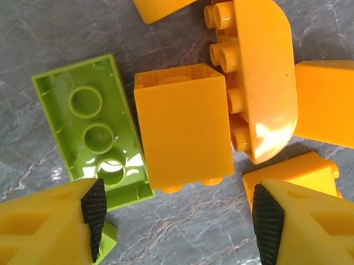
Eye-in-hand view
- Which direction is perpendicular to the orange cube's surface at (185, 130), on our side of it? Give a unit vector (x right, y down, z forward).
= x=0.10, y=0.35, z=-0.93
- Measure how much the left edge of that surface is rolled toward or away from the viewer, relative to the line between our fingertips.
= 7° toward
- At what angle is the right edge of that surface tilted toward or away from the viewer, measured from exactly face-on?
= 8° away
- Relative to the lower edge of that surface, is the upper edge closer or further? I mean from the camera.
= Closer
